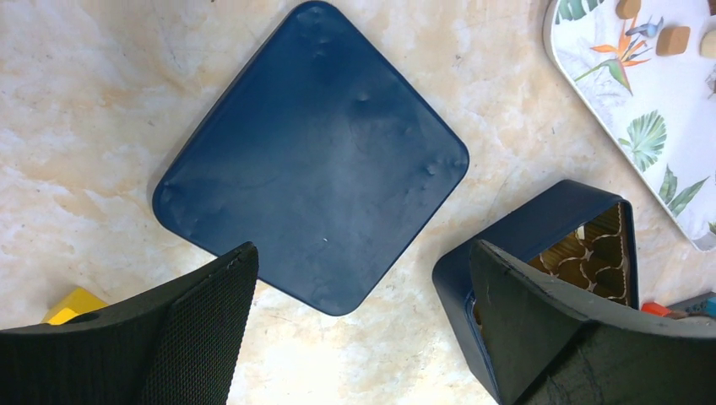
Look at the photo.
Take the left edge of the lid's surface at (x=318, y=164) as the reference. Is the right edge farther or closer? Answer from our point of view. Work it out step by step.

Normal (right, down, forward): [0.33, 0.32, -0.89]
Result: farther

